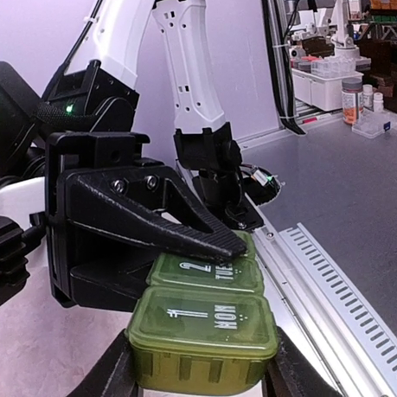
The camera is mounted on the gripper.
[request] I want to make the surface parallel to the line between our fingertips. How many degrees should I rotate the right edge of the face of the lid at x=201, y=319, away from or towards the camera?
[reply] turn it towards the camera by 6°
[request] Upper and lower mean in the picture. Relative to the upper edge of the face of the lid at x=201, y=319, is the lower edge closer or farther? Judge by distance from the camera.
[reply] closer
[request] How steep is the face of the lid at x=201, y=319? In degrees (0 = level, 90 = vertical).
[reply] 24°
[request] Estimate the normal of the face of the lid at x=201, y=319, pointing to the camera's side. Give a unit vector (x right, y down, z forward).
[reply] (0.09, -0.94, -0.32)
